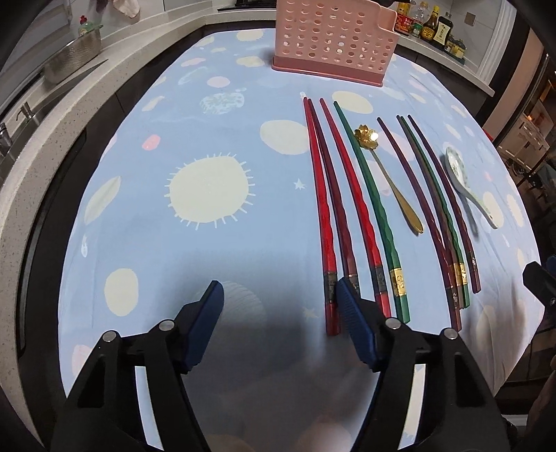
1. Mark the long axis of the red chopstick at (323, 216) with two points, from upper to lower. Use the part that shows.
(305, 97) and (332, 335)
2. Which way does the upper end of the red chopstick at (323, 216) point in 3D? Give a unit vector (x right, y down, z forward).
[0.00, -0.90, 0.44]
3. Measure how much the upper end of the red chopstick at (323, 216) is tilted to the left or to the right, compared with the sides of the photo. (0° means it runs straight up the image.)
left by 7 deg
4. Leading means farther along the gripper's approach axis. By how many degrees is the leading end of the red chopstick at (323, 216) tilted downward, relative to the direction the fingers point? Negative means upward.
-49
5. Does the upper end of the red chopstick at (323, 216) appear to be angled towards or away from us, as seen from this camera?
away
